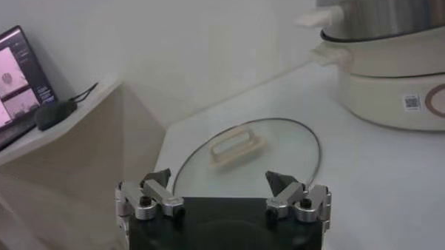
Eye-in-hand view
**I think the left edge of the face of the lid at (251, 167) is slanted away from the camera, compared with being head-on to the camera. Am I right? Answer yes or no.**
Yes.

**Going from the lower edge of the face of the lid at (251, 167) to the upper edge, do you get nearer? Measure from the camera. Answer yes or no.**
No.

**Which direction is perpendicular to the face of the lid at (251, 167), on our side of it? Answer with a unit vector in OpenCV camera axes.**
x=-0.41, y=-0.79, z=-0.46

